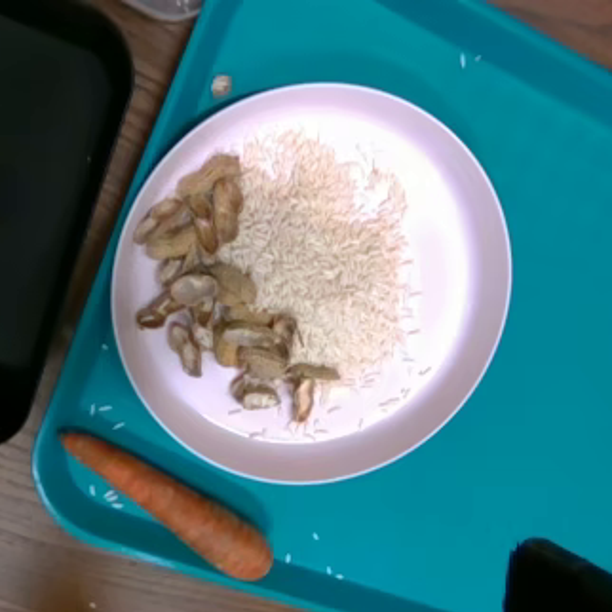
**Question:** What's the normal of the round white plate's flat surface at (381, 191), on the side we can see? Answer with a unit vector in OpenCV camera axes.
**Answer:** x=0.25, y=0.23, z=-0.94

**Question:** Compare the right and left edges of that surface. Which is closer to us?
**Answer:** the left edge

